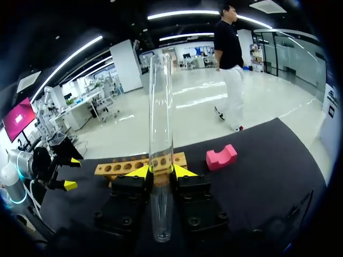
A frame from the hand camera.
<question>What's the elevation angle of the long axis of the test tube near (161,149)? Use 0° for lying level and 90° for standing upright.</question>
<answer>49 deg.</answer>
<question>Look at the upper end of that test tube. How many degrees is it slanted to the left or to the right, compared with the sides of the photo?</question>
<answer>Left by 1 deg.</answer>
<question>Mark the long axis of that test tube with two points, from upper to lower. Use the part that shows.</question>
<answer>(161,54) and (163,242)</answer>
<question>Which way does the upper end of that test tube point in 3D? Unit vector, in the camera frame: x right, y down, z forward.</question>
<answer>[-0.01, -1.00, 0.08]</answer>
